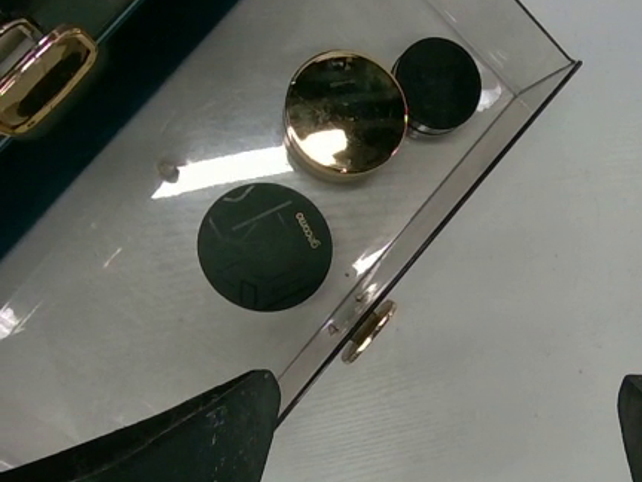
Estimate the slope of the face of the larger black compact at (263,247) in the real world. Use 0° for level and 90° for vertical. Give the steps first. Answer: Normal (right, down, forward): (0.07, 0.00, -1.00)
Up: (0.04, -0.03, -1.00)
Result: 2 deg
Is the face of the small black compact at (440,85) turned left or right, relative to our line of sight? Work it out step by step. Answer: Normal (right, down, forward): (0.08, -0.02, -1.00)
Result: right
